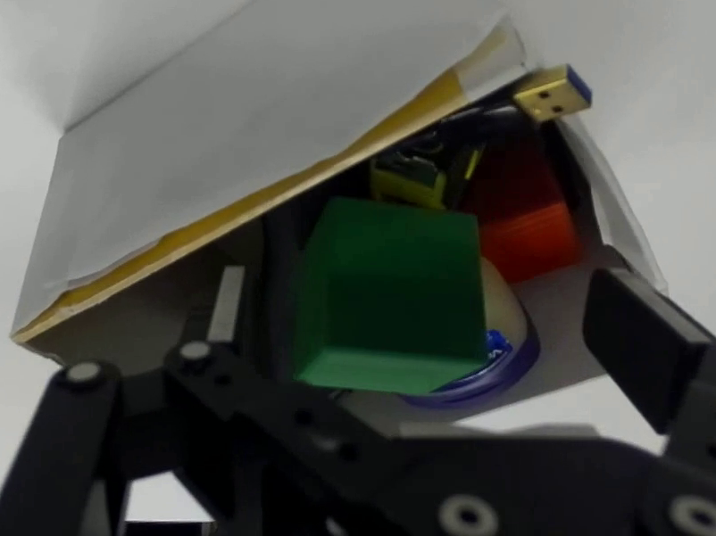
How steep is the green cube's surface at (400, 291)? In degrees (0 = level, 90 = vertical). 73°
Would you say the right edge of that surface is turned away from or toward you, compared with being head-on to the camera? away from me
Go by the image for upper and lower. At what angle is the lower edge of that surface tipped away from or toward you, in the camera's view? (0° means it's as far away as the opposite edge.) 17° toward me
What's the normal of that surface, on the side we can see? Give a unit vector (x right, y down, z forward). [0.22, -0.32, -0.92]
